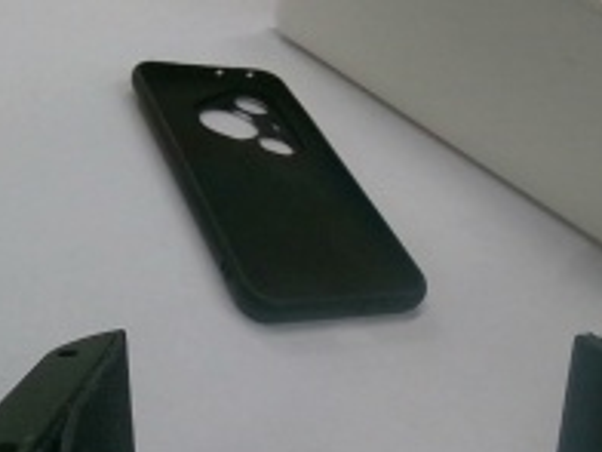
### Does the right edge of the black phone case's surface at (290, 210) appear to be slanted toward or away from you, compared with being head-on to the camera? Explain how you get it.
Normal (right, down, forward): x=0.25, y=-0.81, z=-0.52
Result: Away

